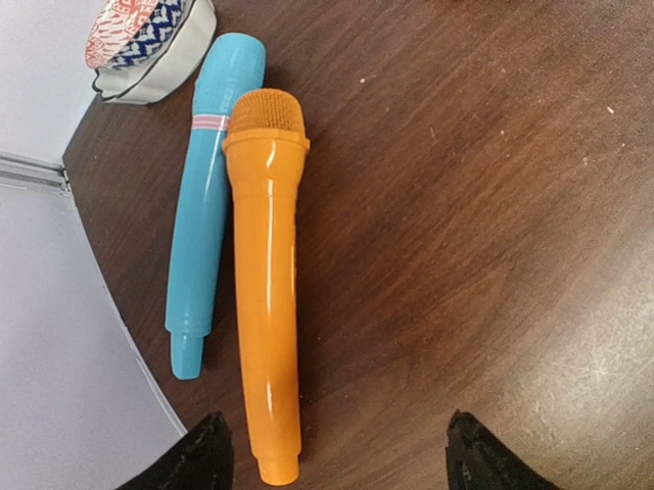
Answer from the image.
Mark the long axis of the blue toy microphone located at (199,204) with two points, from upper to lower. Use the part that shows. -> (232,32) and (189,379)
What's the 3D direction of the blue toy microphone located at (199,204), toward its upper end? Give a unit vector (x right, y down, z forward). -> [0.14, -0.99, -0.09]
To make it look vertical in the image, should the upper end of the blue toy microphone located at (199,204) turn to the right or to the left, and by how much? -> Turn it to the left by 7 degrees.
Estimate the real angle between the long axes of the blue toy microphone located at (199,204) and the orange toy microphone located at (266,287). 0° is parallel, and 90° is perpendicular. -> 10 degrees.
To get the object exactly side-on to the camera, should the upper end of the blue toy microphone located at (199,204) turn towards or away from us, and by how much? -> Turn it away from us by 1 degree.
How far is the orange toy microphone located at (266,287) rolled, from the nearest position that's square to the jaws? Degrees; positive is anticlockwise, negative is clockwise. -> 1
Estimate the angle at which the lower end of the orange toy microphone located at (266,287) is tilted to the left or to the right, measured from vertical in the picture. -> To the right by 2 degrees.
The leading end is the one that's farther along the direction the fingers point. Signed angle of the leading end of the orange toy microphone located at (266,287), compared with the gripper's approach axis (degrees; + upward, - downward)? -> 67
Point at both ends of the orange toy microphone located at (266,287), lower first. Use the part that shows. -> (281,485) and (267,89)
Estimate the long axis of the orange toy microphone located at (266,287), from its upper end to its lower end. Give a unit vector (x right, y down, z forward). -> [0.02, 1.00, 0.00]
